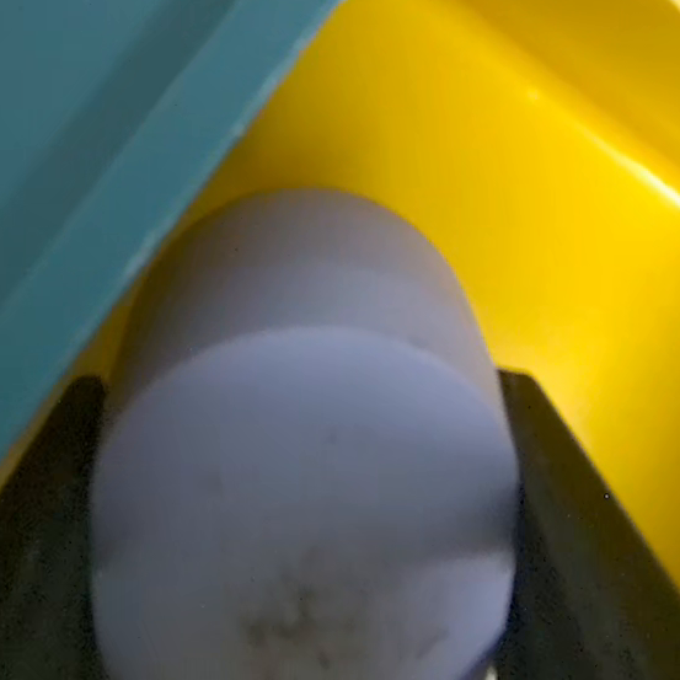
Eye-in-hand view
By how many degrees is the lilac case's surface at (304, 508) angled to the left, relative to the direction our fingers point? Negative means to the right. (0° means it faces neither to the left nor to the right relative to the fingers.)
-3

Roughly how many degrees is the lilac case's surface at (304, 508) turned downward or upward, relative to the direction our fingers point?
27 degrees upward

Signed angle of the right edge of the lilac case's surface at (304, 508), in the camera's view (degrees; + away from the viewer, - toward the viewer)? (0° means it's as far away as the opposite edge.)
3

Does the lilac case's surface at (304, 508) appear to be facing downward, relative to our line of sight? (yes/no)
yes

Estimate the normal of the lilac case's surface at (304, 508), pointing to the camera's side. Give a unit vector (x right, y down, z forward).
(0.09, 0.42, -0.91)

